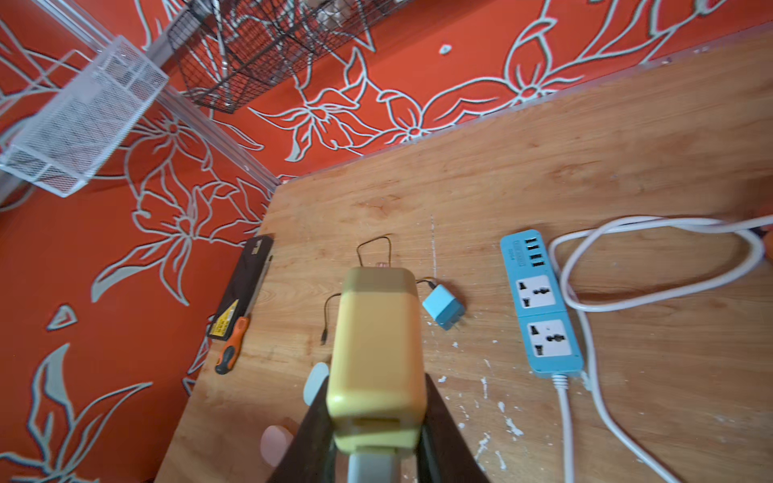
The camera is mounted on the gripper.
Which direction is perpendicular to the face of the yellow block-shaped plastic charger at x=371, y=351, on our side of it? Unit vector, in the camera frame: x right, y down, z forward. x=-0.04, y=-0.64, z=-0.76
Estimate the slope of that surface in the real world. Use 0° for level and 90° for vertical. 27°
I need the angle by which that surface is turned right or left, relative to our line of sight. 5° left
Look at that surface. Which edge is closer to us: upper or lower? lower
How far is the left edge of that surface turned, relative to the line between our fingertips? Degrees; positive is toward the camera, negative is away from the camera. -4
